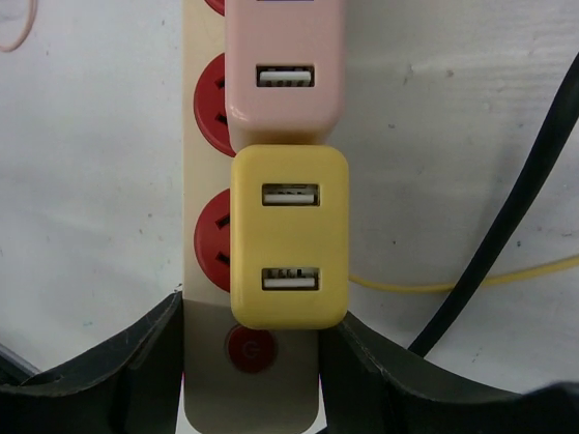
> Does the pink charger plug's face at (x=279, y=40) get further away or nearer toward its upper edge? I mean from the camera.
Further away.
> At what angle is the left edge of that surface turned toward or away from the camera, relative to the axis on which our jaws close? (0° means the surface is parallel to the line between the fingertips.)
0°.
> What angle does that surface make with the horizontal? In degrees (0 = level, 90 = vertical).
37°.
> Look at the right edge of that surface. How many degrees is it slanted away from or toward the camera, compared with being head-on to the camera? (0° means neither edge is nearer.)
Away by 3°.
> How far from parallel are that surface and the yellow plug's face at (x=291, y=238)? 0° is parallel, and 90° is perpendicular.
2°.
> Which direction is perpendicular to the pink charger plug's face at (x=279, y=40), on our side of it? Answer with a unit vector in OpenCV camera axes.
x=0.07, y=-0.08, z=-0.99
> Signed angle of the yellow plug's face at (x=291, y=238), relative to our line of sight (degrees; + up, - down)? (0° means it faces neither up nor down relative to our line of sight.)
1
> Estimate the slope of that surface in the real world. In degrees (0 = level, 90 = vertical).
35°.
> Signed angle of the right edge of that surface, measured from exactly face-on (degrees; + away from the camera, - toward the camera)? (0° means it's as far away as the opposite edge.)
2
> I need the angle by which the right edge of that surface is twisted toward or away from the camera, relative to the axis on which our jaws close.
Toward by 3°.
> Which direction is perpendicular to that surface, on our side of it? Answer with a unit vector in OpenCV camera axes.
x=0.04, y=-0.08, z=-1.00
